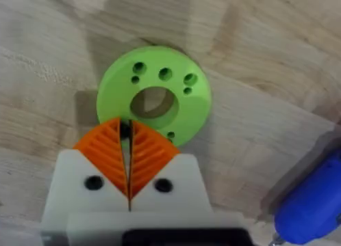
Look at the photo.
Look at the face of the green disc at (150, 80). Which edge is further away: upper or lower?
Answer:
the lower edge
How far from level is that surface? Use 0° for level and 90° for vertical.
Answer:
1°
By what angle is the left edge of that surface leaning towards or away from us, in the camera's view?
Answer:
8° towards us
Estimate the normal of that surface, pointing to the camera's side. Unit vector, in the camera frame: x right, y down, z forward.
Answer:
(0.19, 0.49, -0.85)
